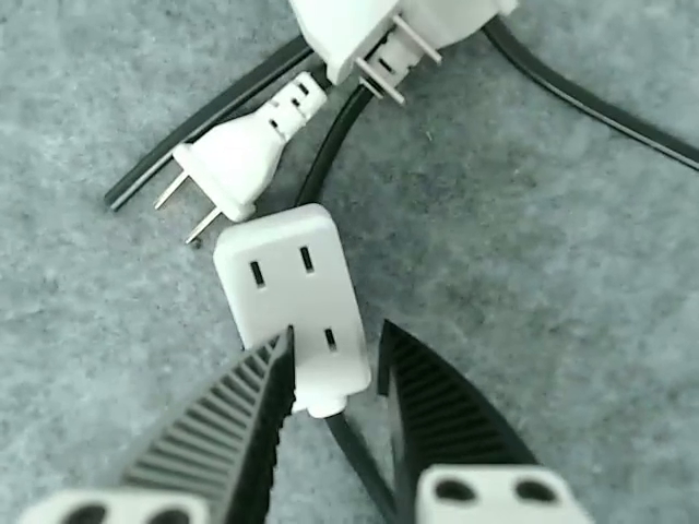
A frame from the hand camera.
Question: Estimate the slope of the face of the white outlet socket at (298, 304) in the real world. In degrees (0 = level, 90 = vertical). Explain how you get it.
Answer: Normal (right, down, forward): x=0.00, y=0.24, z=-0.97
Up: x=0.02, y=0.17, z=-0.98
Result: 4 degrees

